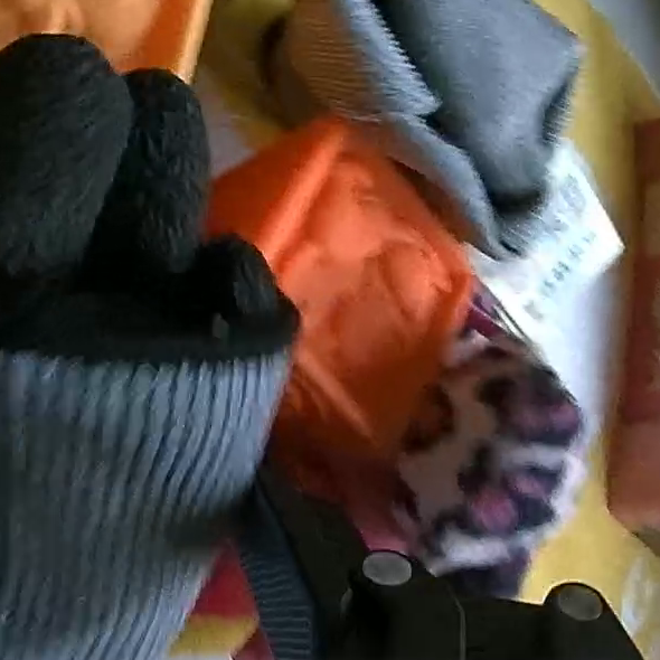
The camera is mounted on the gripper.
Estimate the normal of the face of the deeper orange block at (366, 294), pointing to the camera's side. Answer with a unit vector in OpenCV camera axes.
(0.65, -0.06, -0.76)
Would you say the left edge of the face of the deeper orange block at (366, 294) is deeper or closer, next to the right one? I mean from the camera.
closer
